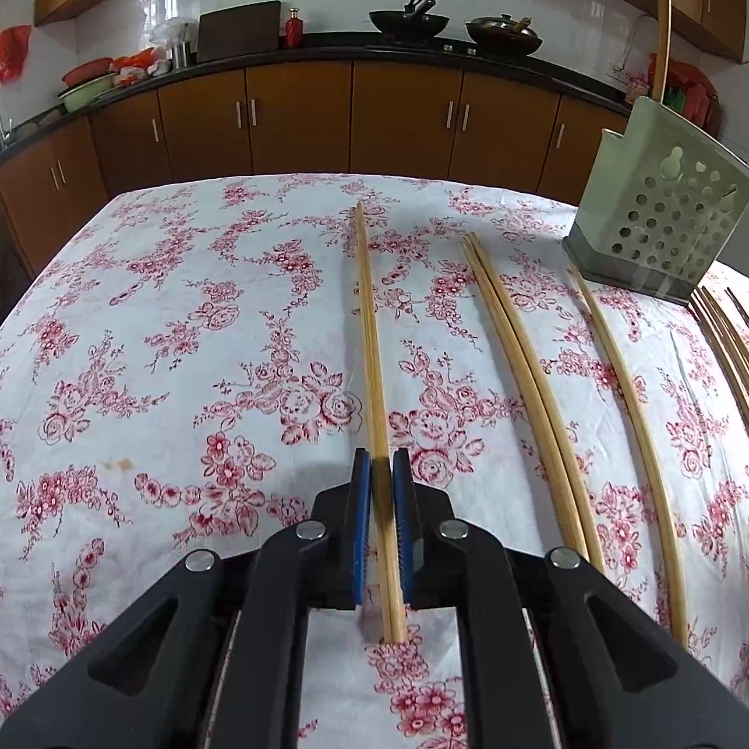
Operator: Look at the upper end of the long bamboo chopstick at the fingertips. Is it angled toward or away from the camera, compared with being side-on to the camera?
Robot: Away from the camera.
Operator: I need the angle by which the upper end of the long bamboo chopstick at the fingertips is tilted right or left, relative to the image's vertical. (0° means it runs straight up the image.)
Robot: 5° left.
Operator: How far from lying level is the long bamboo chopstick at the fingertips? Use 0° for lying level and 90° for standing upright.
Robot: 1°.
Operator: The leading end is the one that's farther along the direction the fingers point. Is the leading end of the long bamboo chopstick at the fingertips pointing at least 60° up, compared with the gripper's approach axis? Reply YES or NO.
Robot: NO
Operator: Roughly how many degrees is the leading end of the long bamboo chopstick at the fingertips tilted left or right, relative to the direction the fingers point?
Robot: 5° left.
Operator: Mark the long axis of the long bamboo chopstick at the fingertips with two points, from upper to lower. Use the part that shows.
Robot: (359, 202) and (395, 643)
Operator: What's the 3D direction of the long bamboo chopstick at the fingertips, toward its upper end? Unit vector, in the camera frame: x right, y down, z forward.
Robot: (-0.07, -0.78, 0.62)
